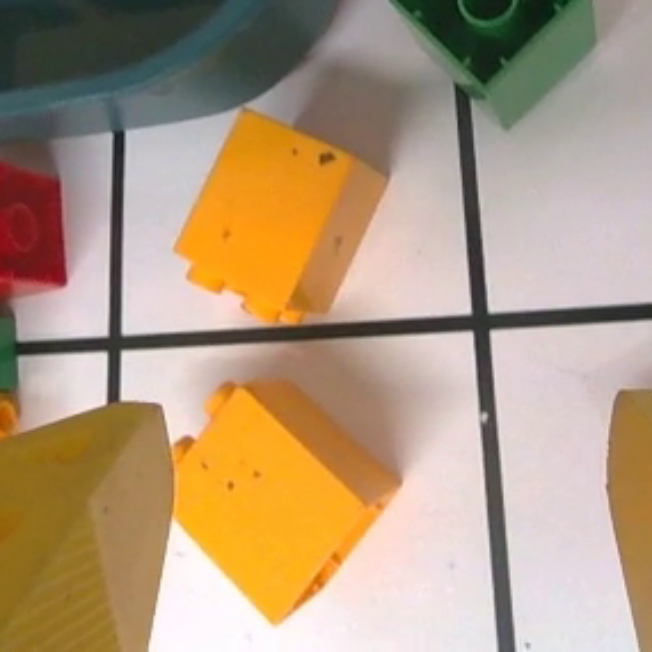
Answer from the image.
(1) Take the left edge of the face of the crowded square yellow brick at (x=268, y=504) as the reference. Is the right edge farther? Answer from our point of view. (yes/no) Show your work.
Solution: Normal (right, down, forward): (-0.30, 0.00, -0.95)
Result: no
